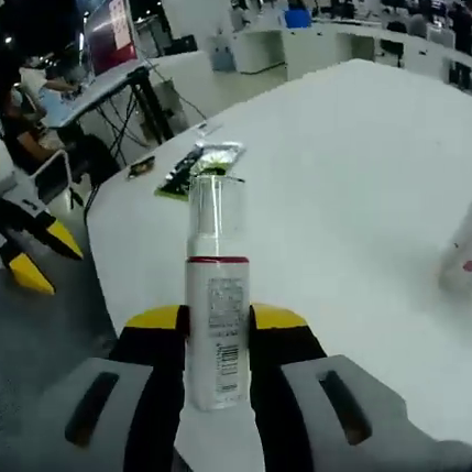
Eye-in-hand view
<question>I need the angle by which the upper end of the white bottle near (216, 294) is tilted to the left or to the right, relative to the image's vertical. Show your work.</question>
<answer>Ends: upper (217, 175); lower (215, 410)
Result: 0 degrees</answer>
